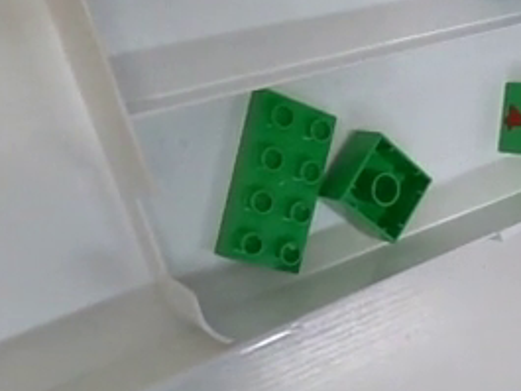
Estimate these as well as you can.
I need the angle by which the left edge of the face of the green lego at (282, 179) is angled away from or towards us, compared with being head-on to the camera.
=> 23 deg towards us
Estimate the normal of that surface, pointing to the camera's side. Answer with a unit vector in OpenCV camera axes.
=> [0.37, 0.08, -0.92]
